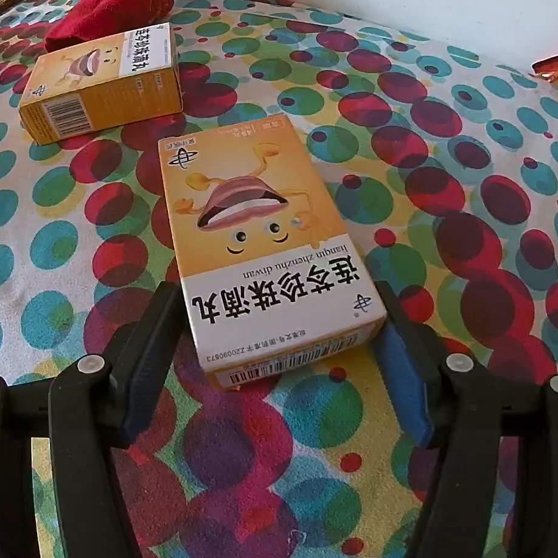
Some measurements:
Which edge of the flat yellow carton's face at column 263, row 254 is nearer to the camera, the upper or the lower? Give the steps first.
Normal (right, down, forward): x=0.00, y=-0.43, z=-0.90
Result: the lower edge
